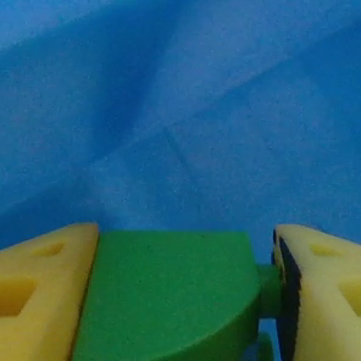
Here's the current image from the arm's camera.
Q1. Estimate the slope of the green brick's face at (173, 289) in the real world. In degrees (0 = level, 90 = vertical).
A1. 45 degrees

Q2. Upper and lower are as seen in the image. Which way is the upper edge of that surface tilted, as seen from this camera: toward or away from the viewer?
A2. away

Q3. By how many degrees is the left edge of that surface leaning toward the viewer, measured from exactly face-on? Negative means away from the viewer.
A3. 5

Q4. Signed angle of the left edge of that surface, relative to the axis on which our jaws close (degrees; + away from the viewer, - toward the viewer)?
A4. -5

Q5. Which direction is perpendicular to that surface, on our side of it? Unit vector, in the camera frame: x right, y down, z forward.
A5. [0.08, -0.80, -0.59]

